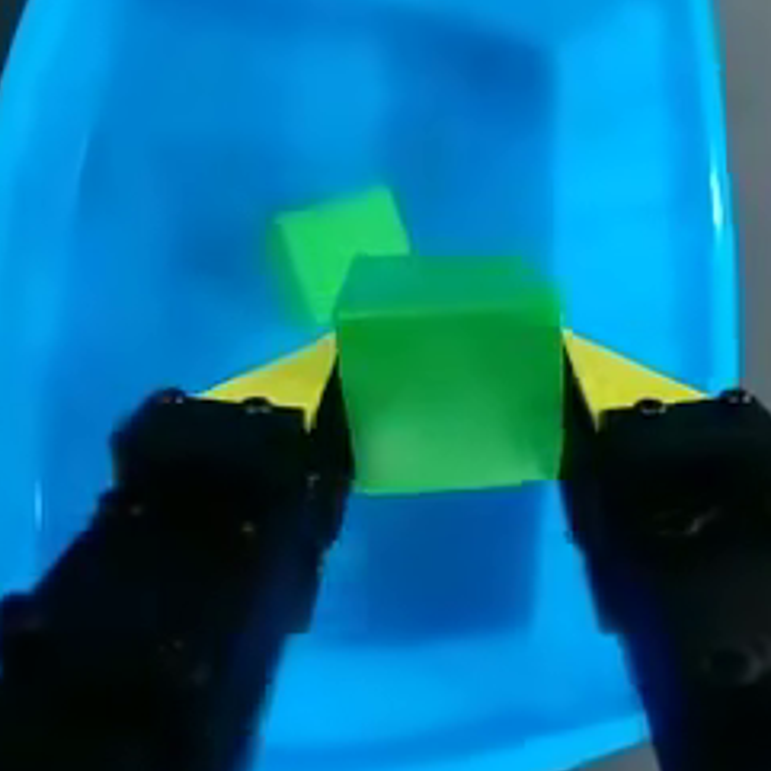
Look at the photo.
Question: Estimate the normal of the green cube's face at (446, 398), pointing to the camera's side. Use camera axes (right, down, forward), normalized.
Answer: [0.01, 0.38, -0.93]

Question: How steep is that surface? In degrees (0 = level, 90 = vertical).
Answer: 28 degrees

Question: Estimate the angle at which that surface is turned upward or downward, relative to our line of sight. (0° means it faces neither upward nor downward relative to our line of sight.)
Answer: 23 degrees down

